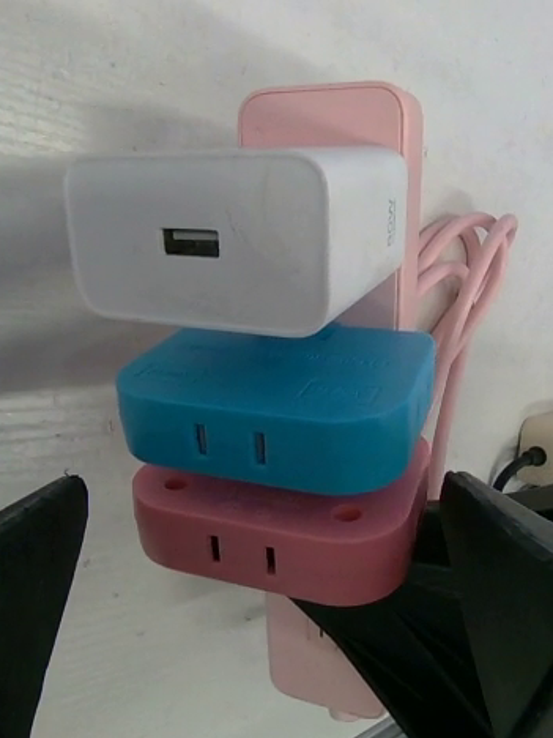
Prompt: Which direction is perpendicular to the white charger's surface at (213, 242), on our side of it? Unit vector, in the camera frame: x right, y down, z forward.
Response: (-0.34, 0.33, -0.88)

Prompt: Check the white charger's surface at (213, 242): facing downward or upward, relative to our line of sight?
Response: Down

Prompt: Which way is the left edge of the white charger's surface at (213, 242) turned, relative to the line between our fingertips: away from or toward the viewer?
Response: Away

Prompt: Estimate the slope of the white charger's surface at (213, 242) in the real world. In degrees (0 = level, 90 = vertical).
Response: 61°

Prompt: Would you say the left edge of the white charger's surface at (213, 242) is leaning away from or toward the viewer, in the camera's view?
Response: Away

